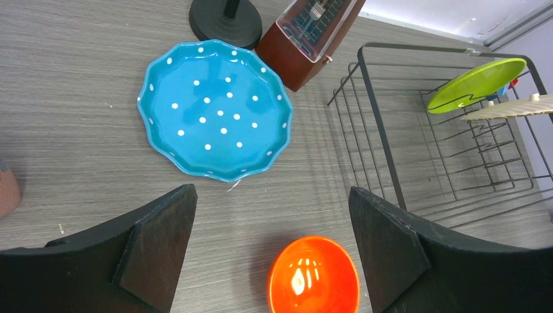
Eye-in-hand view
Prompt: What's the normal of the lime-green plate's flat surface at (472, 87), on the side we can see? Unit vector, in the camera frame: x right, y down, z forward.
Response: (0.18, 0.88, -0.44)

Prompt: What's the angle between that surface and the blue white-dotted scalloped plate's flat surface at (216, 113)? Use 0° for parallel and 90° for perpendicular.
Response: 77°.

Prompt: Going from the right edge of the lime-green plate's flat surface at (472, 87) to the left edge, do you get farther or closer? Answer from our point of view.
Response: Closer.

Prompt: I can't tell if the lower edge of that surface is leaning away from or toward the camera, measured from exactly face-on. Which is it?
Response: Away from the camera.

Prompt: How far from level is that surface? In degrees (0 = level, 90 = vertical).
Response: 78°.

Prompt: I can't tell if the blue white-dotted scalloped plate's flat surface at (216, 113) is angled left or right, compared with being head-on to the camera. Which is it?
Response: Right.

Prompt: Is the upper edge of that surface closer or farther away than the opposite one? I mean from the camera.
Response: Farther away.

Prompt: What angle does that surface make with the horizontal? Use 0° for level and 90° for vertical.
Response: 1°.

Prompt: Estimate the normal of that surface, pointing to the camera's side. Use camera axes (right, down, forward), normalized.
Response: (0.35, -0.27, -0.90)

